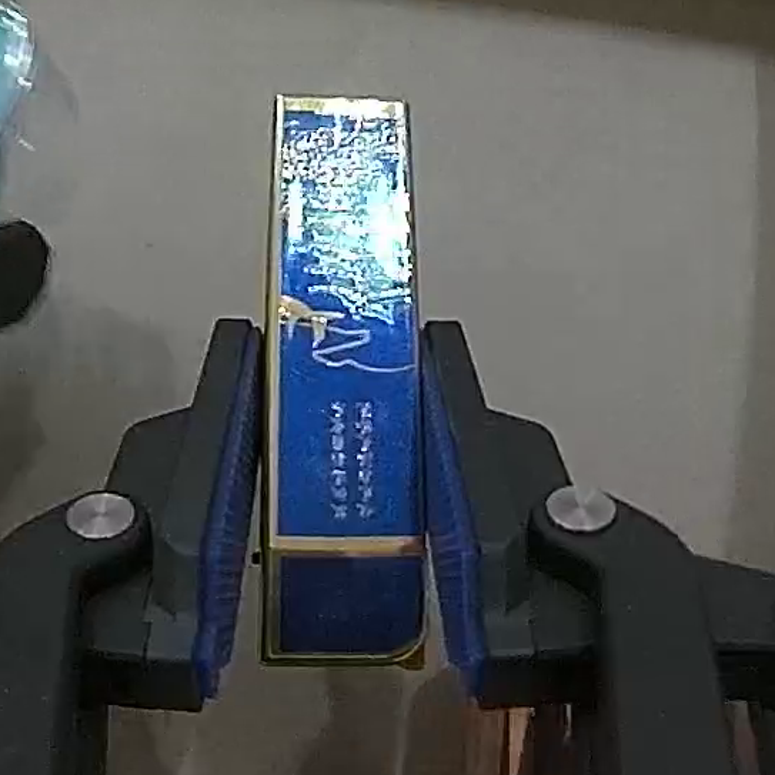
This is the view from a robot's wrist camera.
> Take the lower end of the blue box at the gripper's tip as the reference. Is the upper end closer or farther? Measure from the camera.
Farther.
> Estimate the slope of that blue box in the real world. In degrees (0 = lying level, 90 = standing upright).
4°.
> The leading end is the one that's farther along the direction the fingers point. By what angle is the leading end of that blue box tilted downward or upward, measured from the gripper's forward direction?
41° up.
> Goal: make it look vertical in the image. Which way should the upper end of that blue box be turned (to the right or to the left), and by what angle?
Turn it 1° left.
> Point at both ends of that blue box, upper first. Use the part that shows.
(344, 96) and (338, 662)
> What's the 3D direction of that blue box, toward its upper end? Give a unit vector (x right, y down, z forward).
[-0.01, -0.96, 0.29]
